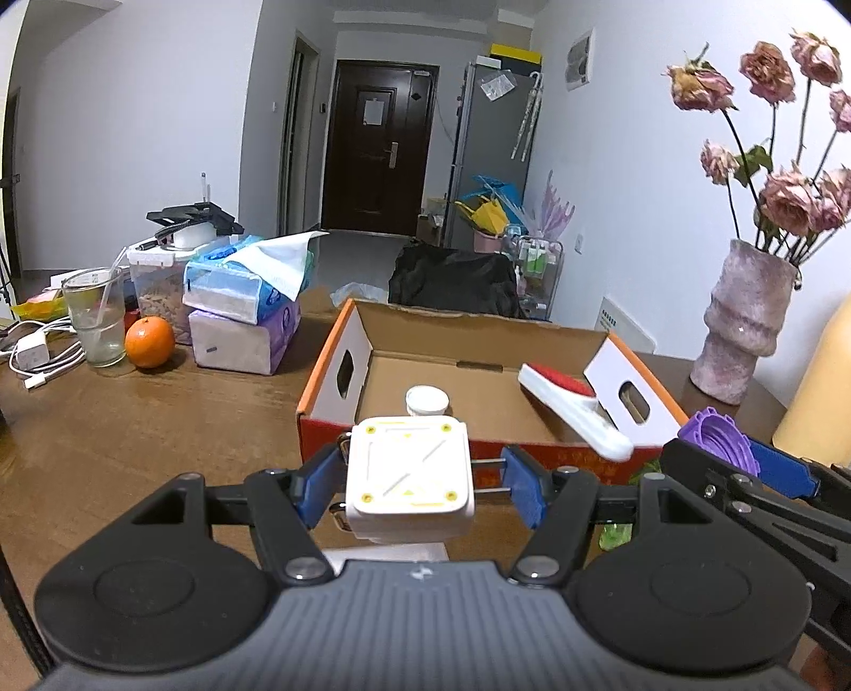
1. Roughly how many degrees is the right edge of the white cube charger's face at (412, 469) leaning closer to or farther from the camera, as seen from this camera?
Closer to the camera by 3 degrees
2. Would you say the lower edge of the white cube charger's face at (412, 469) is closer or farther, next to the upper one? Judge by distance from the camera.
Closer
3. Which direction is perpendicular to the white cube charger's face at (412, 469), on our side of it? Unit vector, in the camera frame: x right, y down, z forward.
x=-0.01, y=-0.78, z=-0.63
